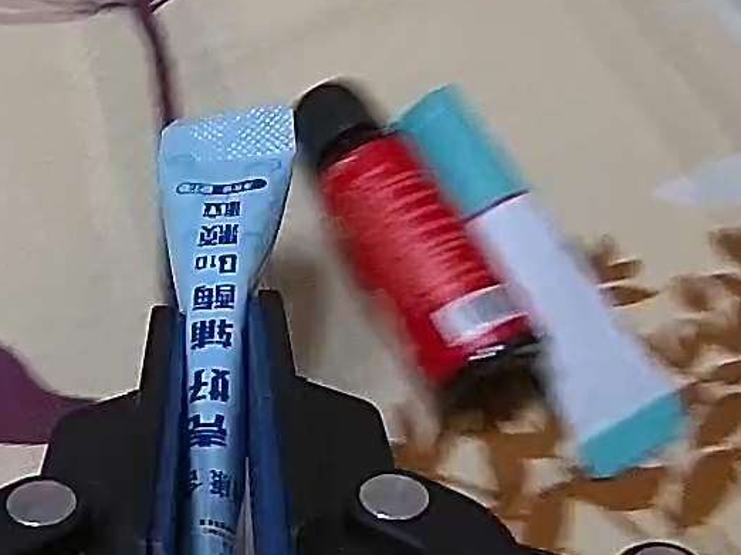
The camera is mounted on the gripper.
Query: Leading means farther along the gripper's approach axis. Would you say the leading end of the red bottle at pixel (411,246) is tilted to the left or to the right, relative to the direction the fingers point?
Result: Left
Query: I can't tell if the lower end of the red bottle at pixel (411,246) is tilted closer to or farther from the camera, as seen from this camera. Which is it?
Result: Closer
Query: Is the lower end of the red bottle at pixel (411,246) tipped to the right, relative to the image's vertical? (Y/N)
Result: Y
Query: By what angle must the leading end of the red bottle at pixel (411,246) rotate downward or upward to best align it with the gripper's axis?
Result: Turn it down by 29°
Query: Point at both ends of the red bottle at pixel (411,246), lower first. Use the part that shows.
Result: (510,403) and (309,91)
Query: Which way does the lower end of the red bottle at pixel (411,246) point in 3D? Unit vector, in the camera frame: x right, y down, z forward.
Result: [0.46, 0.76, -0.46]
